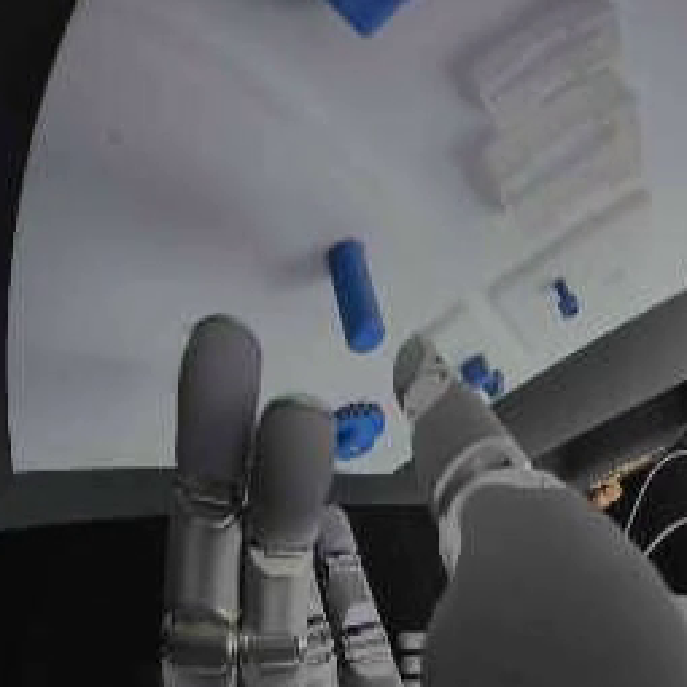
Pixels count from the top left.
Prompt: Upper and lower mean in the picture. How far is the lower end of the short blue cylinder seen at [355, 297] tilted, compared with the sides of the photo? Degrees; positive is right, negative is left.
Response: 13

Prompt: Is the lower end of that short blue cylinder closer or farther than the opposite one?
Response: closer

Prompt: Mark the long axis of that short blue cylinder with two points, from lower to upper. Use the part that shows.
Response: [368, 351] and [342, 242]

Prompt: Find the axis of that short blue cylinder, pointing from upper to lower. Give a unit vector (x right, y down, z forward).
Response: [0.22, 0.80, -0.57]

